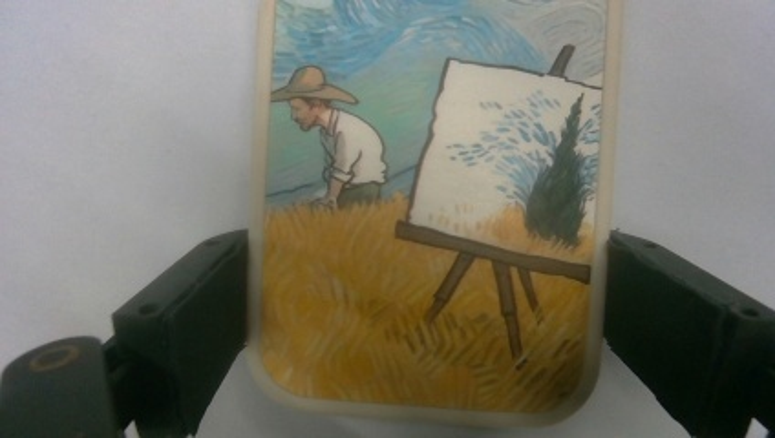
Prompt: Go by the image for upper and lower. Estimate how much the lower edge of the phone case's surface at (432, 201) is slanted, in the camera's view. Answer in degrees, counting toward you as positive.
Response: 0

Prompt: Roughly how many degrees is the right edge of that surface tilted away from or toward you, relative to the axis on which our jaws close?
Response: 1 degree toward me

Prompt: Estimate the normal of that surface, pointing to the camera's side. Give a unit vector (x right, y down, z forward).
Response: [-0.01, 0.04, -1.00]

